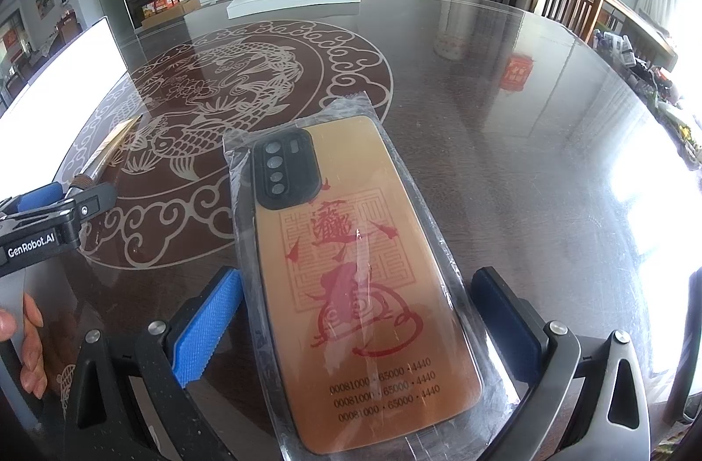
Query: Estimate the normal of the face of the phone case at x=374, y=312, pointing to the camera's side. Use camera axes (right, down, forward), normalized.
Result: (-0.06, -0.43, -0.90)
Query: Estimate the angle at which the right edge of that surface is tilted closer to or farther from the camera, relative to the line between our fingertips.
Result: closer by 3 deg
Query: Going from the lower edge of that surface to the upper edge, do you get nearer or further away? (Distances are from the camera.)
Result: further away
